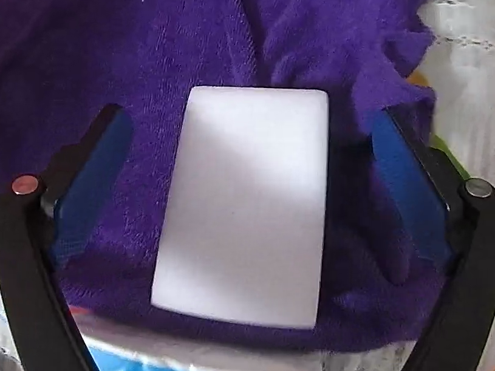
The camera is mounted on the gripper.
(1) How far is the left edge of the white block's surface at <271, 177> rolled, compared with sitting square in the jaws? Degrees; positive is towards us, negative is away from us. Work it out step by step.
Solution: Normal (right, down, forward): x=-0.16, y=-0.09, z=-0.98
Line between the fingertips: x=1.00, y=0.00, z=-0.01
Result: -9
